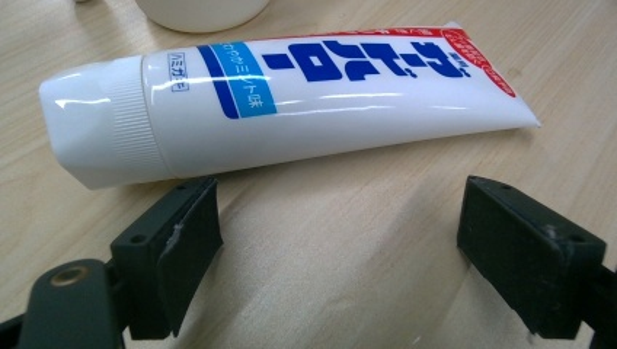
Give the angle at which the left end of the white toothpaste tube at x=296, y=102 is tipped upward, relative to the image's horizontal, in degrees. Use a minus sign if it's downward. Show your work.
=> Ends: left x=48, y=133; right x=542, y=72
Result: -7
